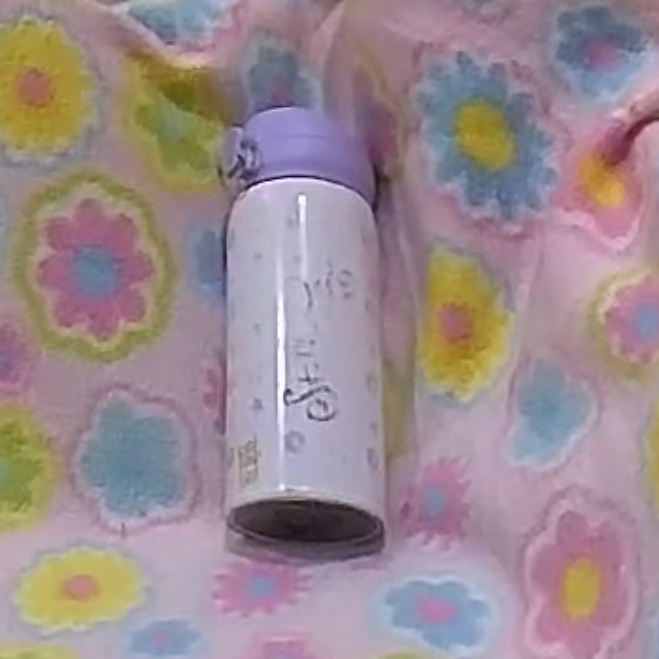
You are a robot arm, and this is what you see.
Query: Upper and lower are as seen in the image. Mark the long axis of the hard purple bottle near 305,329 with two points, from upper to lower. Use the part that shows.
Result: 299,106 and 305,555
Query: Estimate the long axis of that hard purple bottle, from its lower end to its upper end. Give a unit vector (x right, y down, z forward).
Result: [0.01, -0.89, 0.46]
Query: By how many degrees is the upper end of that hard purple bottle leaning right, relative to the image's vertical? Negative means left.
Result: -1
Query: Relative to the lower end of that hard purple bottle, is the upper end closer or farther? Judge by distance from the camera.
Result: farther
